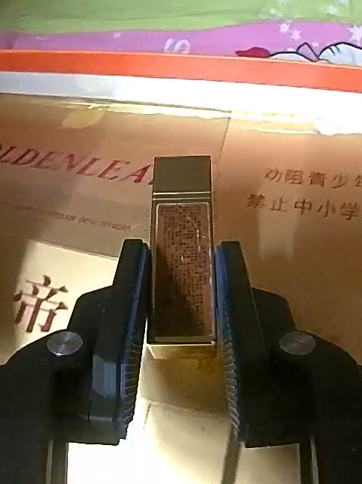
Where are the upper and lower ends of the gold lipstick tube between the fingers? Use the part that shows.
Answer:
x=182, y=155 and x=183, y=345
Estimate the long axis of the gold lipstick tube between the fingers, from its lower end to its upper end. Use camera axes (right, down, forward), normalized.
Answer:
(0.00, -0.89, 0.46)
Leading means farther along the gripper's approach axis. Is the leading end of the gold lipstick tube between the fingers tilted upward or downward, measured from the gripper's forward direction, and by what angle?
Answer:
up by 35°
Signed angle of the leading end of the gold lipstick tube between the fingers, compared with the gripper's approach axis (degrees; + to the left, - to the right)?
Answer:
0
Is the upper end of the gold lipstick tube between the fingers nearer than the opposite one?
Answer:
no
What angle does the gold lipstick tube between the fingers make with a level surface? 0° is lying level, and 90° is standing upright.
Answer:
1°
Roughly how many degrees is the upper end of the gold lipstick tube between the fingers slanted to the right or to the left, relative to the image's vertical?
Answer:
0°
